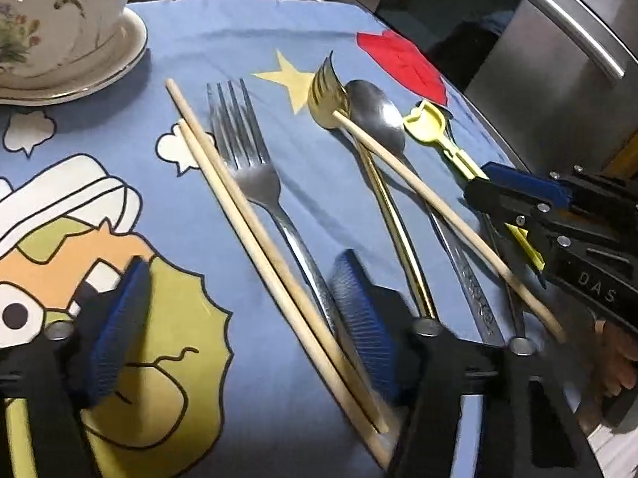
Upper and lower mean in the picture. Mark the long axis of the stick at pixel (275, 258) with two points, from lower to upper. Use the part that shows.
(385, 431) and (167, 80)
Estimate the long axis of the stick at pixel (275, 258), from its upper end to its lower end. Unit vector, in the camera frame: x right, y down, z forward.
x=0.55, y=0.81, z=-0.20
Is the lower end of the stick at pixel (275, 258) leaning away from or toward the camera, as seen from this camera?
Toward.
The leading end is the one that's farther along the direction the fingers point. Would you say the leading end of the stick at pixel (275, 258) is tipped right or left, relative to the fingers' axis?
Left.
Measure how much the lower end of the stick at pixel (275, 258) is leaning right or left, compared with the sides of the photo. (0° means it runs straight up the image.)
Right by 32°.
